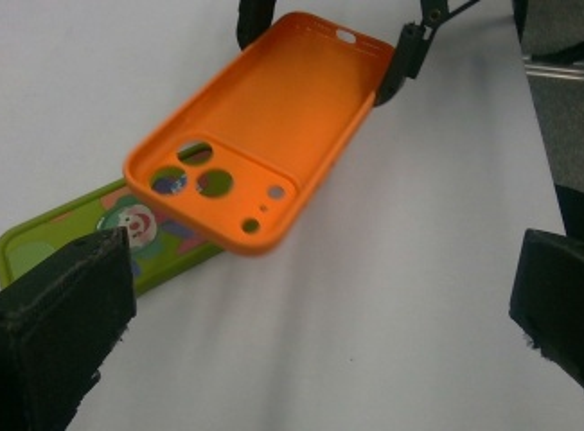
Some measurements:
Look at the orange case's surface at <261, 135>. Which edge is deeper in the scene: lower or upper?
The upper edge.
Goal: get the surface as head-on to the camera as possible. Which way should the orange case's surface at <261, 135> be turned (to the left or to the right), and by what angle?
0 degrees.
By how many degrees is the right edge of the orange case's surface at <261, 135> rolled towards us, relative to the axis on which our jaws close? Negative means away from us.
-3
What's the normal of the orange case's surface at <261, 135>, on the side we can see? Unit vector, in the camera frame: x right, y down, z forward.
(0.06, -0.56, -0.82)
